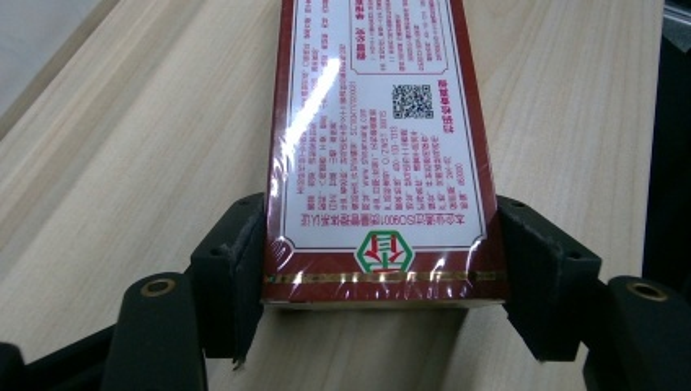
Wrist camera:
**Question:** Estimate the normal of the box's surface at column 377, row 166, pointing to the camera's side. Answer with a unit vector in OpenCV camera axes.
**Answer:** x=0.02, y=-0.34, z=-0.94

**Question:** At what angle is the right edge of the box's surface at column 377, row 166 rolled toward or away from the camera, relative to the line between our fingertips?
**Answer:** away from the camera by 1 degree

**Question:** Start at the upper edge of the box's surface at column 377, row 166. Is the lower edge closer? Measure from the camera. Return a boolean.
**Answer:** true

